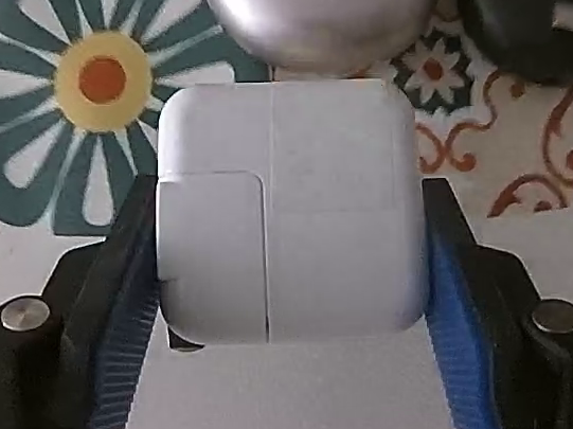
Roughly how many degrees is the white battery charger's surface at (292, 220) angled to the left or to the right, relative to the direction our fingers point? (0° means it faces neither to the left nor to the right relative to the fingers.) 2° left
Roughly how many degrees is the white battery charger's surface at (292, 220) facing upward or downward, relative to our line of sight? 6° up
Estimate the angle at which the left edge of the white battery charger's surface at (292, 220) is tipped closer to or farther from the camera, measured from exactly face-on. 0°
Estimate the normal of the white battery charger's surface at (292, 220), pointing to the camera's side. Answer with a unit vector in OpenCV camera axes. (-0.02, -0.11, -0.99)
